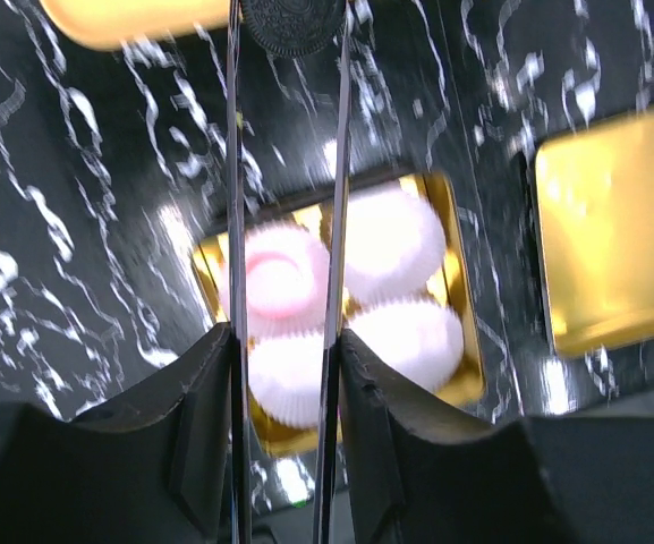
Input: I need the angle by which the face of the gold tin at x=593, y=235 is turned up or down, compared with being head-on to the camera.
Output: down by 16 degrees
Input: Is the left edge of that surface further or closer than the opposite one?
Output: closer
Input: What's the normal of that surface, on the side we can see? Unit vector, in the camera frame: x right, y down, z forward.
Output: x=0.15, y=0.29, z=-0.95
